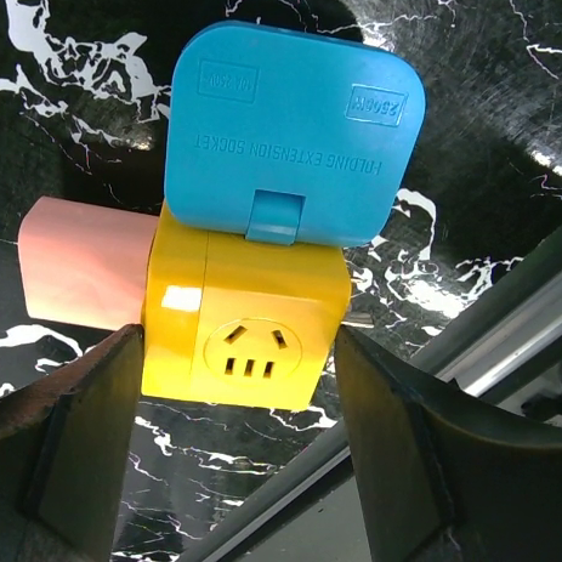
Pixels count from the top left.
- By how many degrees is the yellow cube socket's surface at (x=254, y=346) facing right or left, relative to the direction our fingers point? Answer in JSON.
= {"direction": "right", "degrees": 2}
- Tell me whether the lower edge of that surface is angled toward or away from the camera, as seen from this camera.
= Away.
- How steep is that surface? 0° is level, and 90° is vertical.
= 4 degrees.
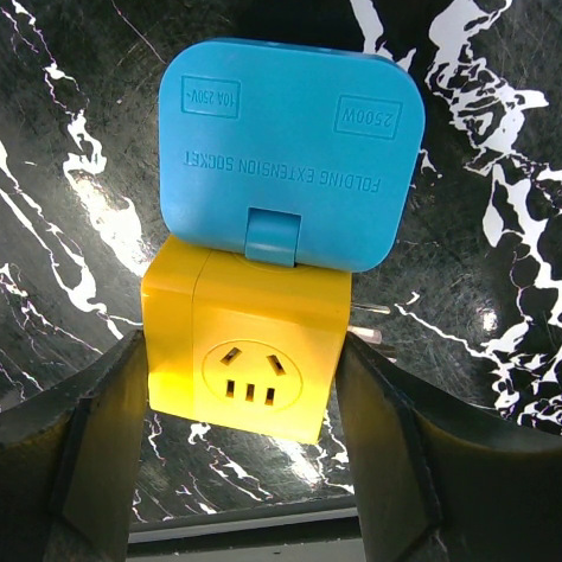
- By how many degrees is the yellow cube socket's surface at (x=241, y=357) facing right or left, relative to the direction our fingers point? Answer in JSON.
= {"direction": "left", "degrees": 11}
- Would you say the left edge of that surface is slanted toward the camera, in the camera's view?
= No.
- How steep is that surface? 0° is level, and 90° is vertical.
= 2 degrees.
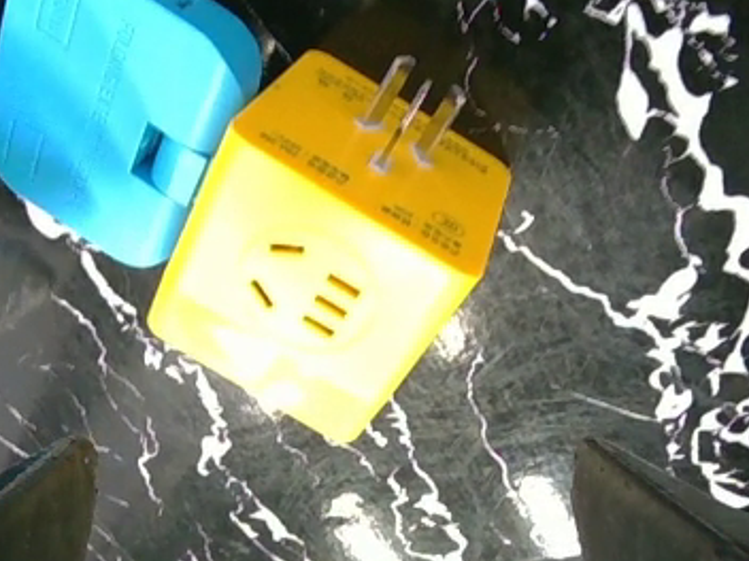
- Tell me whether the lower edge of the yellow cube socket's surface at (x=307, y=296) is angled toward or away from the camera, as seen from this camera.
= Away.
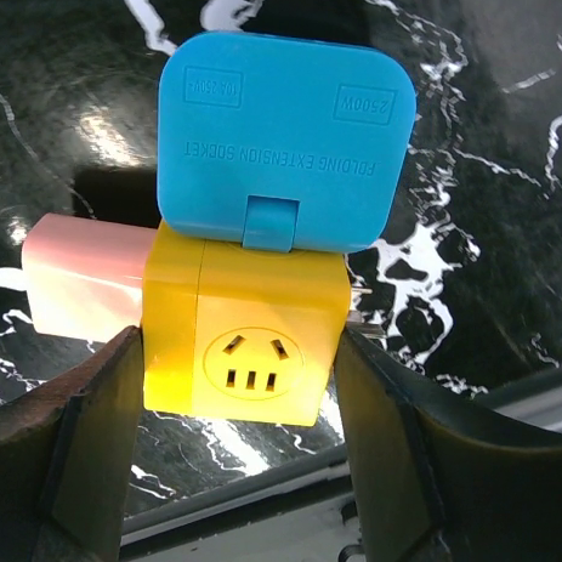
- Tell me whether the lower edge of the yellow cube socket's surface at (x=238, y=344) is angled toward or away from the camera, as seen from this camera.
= Away.
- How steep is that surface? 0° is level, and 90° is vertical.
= 6 degrees.
